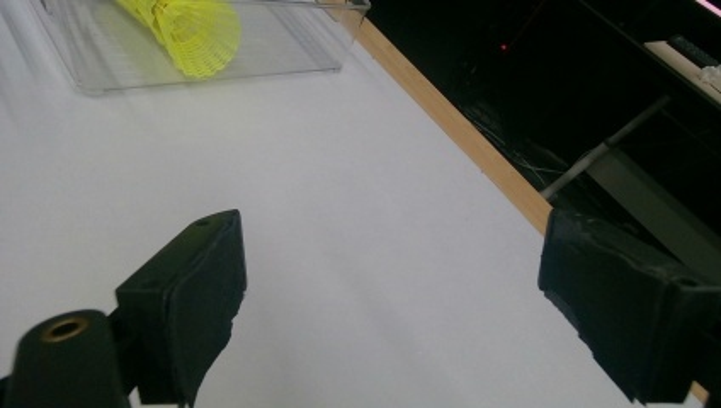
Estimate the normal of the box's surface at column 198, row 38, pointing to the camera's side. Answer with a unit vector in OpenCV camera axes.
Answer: (0.53, 0.81, -0.23)
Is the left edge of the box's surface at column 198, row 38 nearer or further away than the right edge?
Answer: Nearer.
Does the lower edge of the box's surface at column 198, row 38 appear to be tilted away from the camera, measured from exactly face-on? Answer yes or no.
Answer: Yes.
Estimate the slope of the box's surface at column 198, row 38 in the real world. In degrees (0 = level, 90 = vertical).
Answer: 84 degrees.
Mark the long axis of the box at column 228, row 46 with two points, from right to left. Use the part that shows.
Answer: column 370, row 38 and column 51, row 55
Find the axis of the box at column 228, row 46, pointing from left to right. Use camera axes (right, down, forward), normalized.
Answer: (0.73, -0.31, 0.61)
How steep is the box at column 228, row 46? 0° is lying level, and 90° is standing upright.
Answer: 2 degrees.
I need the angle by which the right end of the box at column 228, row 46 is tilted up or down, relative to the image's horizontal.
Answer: 3 degrees up.
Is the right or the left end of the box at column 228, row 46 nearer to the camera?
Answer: The left end.
